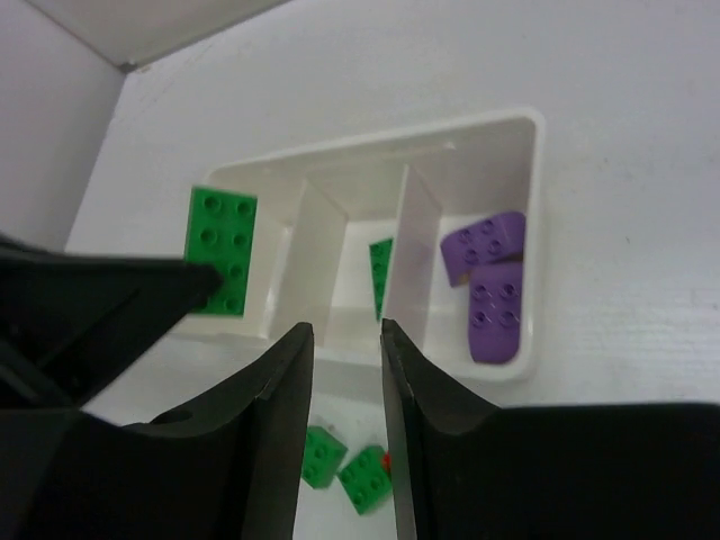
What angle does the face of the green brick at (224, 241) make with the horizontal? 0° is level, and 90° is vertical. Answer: 61 deg.
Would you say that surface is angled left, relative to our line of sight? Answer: No.
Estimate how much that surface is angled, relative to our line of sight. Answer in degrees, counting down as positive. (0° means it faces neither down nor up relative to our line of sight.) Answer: -4
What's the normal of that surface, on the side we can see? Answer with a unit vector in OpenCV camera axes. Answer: [0.46, -0.01, -0.89]
